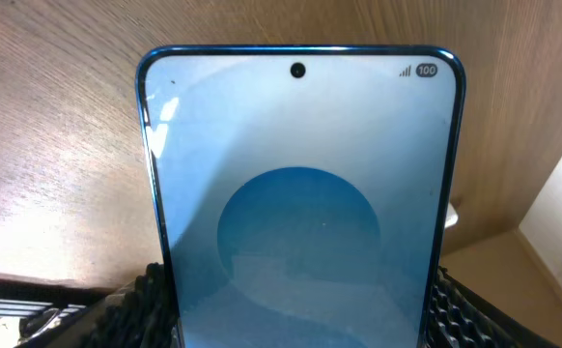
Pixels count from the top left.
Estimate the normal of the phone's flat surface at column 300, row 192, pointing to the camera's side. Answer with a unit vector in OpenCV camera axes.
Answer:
x=-0.12, y=0.28, z=-0.95
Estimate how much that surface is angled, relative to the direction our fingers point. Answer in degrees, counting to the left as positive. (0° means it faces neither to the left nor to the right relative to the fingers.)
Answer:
3
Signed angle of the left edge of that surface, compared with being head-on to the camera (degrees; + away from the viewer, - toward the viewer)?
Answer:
4
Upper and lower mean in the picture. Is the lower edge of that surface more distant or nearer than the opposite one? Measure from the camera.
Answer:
more distant
